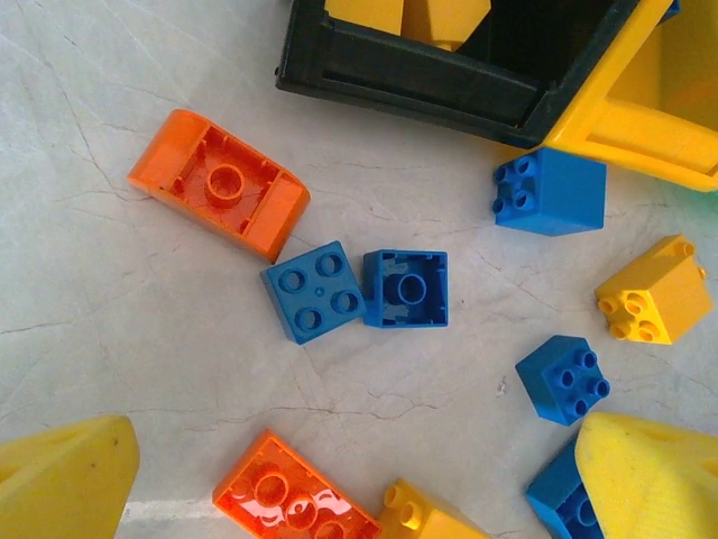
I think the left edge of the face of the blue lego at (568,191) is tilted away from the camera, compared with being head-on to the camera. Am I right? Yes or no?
No.
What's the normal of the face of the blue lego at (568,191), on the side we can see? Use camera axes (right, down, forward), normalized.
x=0.33, y=-0.05, z=-0.94
